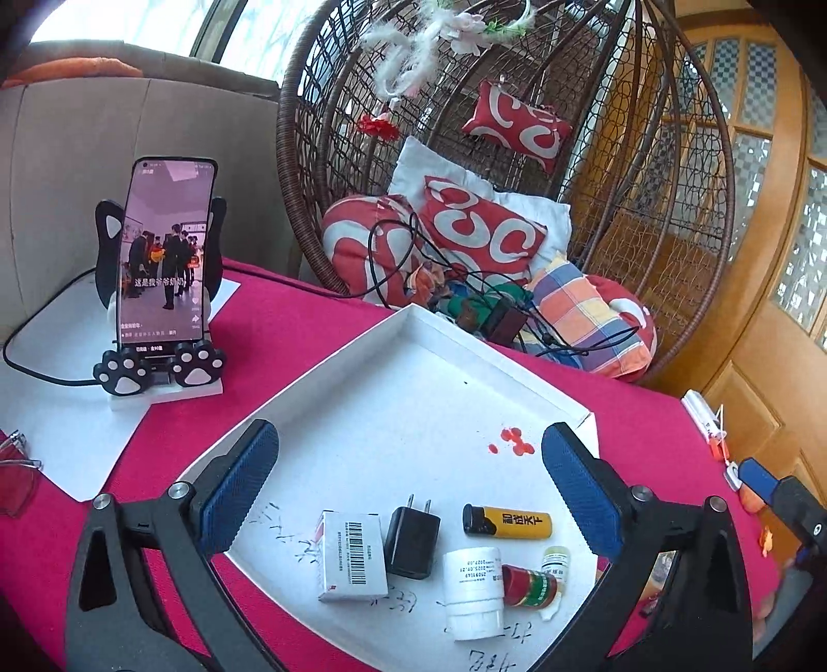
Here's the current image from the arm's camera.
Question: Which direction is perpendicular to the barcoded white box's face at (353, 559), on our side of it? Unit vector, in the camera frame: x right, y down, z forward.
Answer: (0.36, -0.77, -0.53)

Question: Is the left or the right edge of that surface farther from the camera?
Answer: right

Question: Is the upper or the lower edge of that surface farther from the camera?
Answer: upper

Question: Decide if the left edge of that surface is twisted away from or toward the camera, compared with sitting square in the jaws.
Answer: toward

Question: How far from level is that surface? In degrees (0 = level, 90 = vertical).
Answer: 1°

